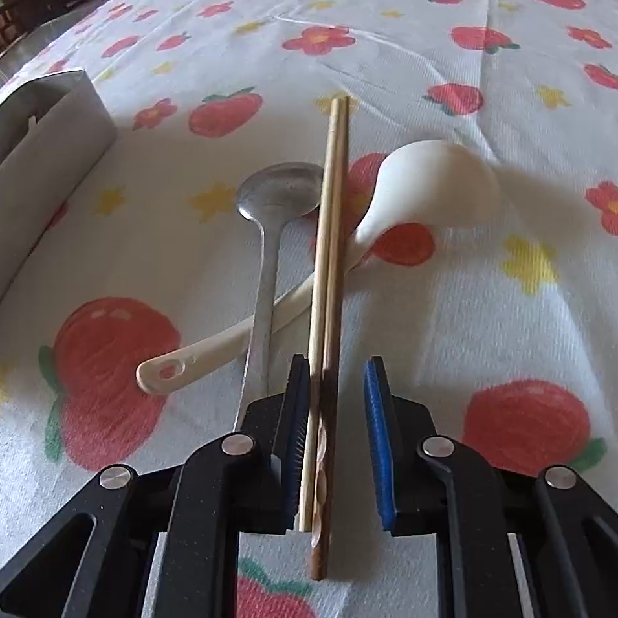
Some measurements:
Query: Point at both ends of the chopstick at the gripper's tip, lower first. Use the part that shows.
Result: (315, 532) and (338, 96)
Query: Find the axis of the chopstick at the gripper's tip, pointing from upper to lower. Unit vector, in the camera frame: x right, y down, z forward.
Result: (-0.07, 0.92, -0.39)
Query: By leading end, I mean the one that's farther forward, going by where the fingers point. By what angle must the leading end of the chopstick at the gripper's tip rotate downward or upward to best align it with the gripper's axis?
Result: Turn it down by 46 degrees.
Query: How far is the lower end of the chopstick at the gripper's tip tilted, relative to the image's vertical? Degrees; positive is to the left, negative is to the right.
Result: 3
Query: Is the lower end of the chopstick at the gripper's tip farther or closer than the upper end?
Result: Closer.
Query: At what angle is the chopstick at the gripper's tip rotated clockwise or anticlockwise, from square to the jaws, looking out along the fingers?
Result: Clockwise by 3 degrees.
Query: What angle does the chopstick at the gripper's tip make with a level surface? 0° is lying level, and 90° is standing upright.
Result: 3 degrees.
